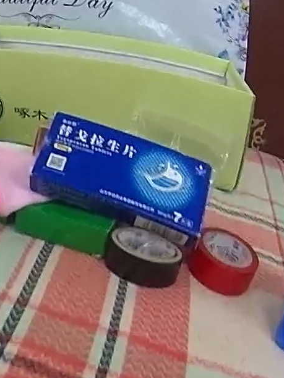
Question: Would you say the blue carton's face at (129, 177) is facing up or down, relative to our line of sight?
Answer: Up.

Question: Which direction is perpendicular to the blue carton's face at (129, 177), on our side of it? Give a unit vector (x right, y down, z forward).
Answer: (0.21, -0.53, -0.82)

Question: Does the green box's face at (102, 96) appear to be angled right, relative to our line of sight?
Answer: No.

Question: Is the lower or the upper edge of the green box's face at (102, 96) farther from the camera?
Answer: The lower edge.

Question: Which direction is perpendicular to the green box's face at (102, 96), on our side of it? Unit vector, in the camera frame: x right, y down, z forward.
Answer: (-0.10, 0.43, -0.90)

